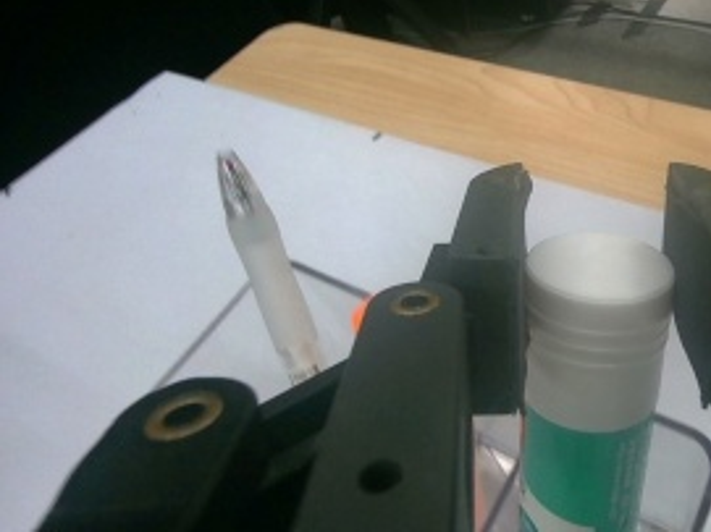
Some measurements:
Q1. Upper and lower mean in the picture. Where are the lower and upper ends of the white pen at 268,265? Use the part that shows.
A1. 311,377 and 225,151

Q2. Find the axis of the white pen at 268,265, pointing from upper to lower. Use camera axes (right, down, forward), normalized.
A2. (0.29, 0.90, 0.33)

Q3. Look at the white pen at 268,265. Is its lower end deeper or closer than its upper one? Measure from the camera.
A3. deeper

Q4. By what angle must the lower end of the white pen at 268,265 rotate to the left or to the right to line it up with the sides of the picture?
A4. turn it to the left by 21°

